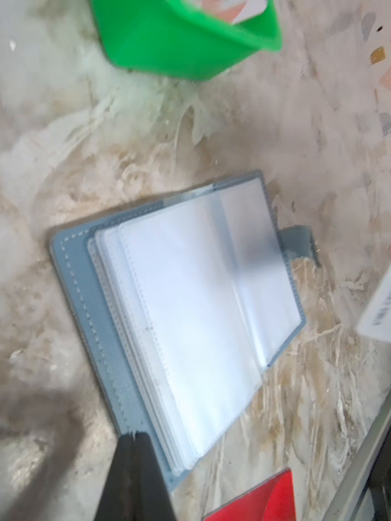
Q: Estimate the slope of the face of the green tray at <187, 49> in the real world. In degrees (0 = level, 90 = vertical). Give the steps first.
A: Normal (right, down, forward): [0.12, 0.97, 0.19]
Up: [0.76, -0.16, -0.63]
Result: 79°
